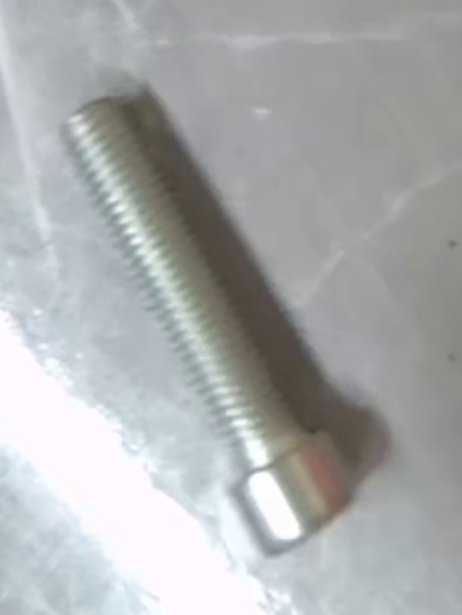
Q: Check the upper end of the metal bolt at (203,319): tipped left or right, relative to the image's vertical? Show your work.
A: Ends: upper (84,108); lower (320,528)
Result: left
